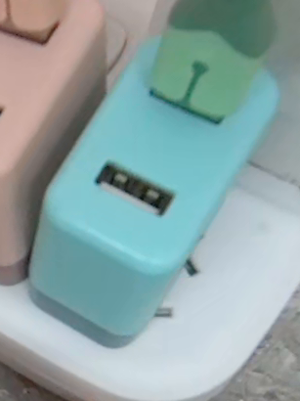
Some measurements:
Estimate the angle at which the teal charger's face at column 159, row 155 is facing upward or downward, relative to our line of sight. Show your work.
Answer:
Normal (right, down, forward): x=0.19, y=-0.45, z=-0.87
Result: up by 31°
